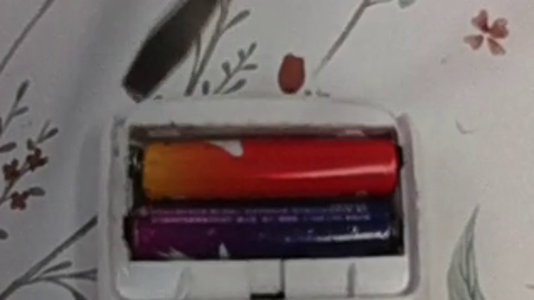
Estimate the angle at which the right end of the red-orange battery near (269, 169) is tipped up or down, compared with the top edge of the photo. Up by 1 deg.
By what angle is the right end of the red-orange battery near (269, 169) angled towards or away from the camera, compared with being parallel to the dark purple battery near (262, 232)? Towards by 1 deg.
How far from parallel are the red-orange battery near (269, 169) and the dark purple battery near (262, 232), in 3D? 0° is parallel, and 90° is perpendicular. 1 deg.
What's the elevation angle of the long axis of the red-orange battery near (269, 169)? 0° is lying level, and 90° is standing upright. 0 deg.
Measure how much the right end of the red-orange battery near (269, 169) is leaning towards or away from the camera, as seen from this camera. Away by 3 deg.
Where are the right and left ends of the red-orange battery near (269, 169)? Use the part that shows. (398, 168) and (140, 171)
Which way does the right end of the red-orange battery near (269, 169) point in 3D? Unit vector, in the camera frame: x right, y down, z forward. [1.00, -0.01, 0.05]
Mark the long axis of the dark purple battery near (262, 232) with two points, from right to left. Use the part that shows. (398, 230) and (127, 233)
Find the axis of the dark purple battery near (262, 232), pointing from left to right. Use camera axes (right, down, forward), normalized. [1.00, 0.00, 0.07]
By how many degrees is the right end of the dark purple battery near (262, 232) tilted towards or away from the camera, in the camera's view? Away by 4 deg.
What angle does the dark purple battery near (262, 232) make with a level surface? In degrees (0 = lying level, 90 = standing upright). 1 deg.
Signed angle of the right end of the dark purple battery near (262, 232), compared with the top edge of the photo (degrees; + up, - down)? 1
